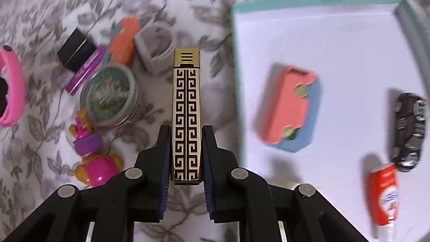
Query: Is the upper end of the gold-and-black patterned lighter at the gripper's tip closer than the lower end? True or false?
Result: false
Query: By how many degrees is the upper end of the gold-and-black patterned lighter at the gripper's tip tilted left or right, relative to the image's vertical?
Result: 0 deg
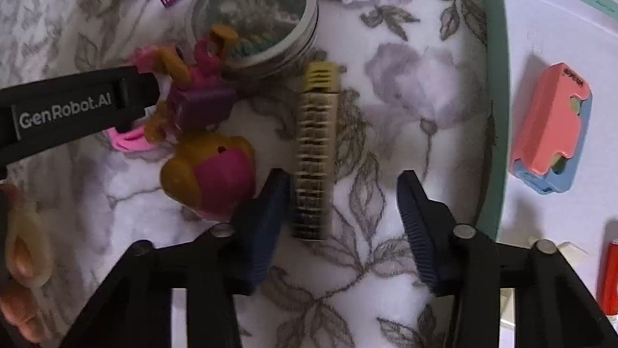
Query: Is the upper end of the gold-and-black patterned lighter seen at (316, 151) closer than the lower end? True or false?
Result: false
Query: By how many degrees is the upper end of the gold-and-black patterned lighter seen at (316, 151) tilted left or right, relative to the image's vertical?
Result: right by 2 deg
